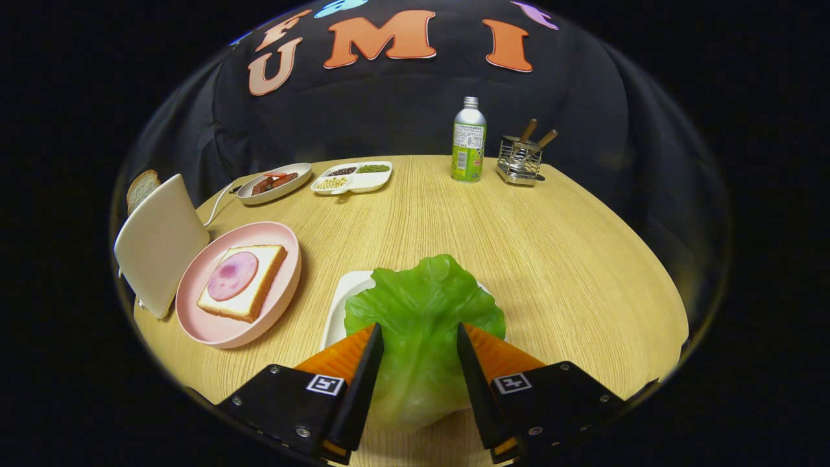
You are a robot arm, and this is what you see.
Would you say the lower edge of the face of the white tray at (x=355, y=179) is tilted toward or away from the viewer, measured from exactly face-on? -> Toward
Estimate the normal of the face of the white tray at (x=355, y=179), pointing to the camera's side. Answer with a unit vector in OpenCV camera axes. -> x=-0.03, y=-0.77, z=-0.64
